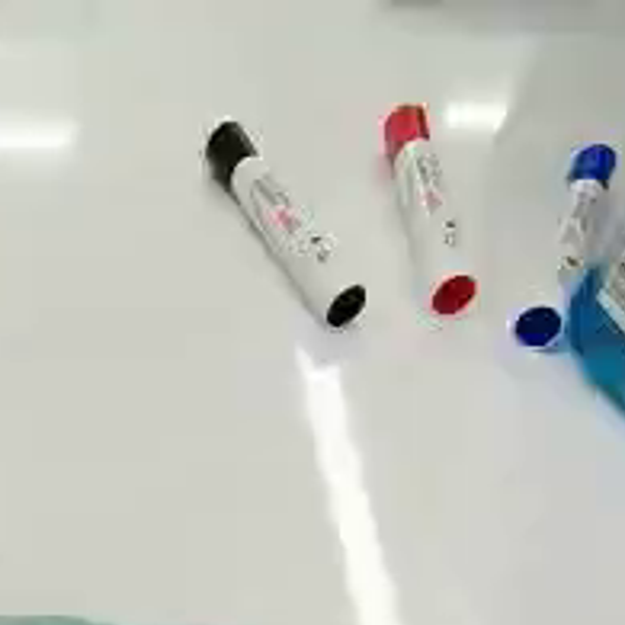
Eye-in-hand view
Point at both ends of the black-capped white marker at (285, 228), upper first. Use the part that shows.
(211, 132) and (353, 319)
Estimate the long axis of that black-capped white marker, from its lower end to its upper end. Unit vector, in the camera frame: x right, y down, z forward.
(-0.48, -0.58, 0.66)
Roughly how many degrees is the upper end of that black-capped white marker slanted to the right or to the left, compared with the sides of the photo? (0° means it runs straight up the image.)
left by 37 degrees
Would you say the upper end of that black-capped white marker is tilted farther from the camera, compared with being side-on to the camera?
yes
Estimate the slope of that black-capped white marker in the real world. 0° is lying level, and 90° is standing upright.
0 degrees
